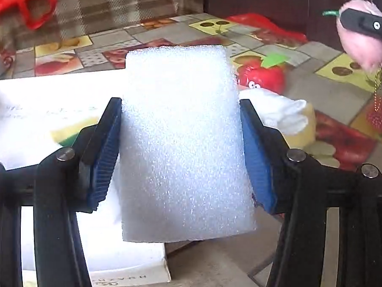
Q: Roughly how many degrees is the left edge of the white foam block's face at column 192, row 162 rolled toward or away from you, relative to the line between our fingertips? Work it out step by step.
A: Normal (right, down, forward): x=0.08, y=-0.16, z=-0.98
Line between the fingertips: x=1.00, y=-0.01, z=0.06
Result: 1 deg toward
